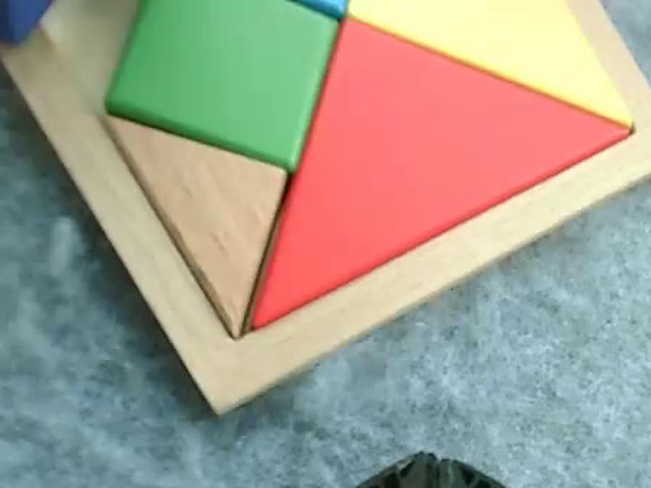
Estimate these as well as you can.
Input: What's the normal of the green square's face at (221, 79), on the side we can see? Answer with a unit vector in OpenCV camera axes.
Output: (0.05, -0.27, -0.96)
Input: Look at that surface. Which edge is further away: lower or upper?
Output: the upper edge
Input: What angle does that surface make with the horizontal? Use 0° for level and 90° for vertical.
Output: 1 degree
